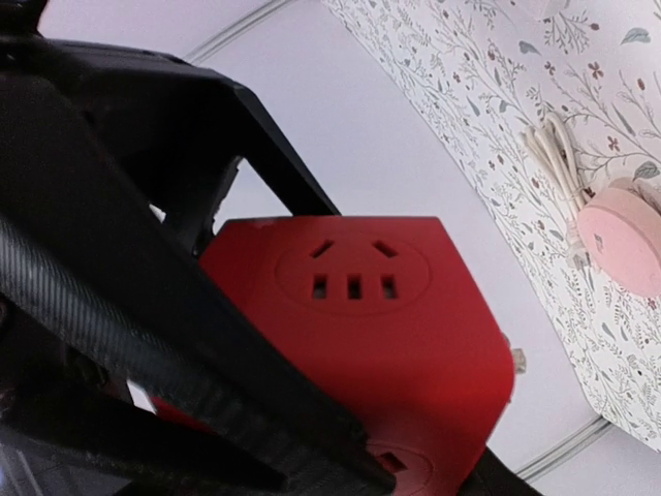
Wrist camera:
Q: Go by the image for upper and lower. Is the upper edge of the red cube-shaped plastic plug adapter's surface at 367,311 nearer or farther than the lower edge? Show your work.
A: Normal (right, down, forward): [0.02, -0.82, -0.57]
Result: farther
